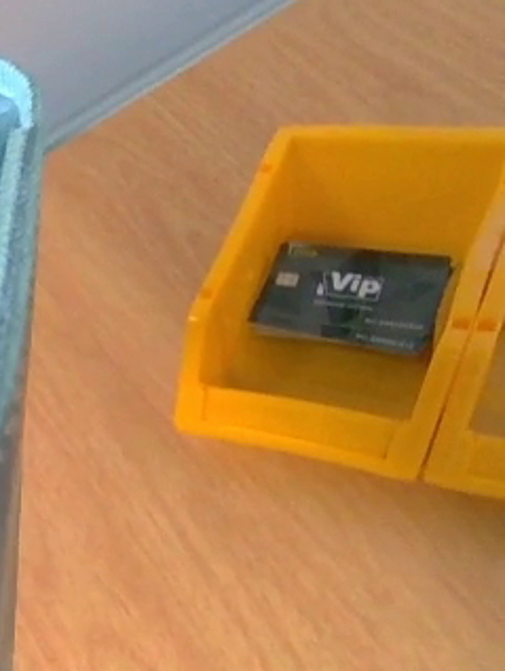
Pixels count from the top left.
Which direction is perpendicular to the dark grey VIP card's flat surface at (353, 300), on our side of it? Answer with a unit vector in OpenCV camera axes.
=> x=-0.07, y=-0.54, z=-0.84
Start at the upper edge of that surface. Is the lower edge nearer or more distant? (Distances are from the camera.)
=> Nearer
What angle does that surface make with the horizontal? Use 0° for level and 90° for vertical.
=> 5 deg
